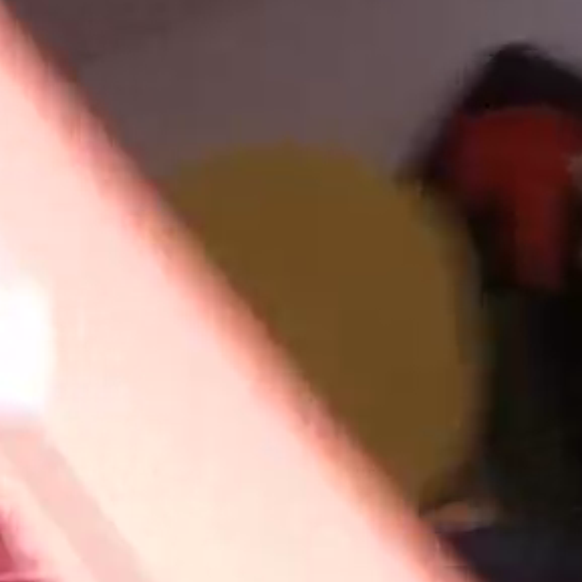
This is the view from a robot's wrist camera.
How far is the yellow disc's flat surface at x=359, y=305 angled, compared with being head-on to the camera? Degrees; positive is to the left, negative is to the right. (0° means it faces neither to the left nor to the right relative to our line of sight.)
-12
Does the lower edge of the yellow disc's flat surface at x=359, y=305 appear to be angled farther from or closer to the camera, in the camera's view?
closer
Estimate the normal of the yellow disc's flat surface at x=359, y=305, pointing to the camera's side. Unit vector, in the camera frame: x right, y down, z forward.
x=0.15, y=-0.42, z=-0.89
